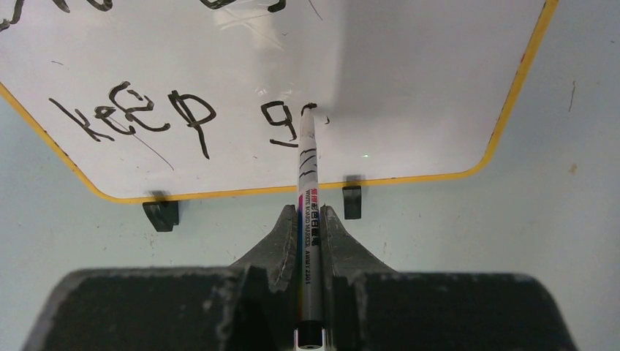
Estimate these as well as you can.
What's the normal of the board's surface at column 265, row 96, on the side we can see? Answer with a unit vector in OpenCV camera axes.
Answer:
[0.01, 0.73, -0.68]
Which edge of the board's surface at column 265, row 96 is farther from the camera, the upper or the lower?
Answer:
the lower edge
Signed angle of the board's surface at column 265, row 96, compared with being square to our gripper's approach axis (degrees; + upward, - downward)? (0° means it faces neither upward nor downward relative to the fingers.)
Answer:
4
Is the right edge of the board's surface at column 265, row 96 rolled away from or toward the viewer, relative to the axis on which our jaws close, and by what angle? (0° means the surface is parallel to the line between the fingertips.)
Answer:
1 degree away from the viewer
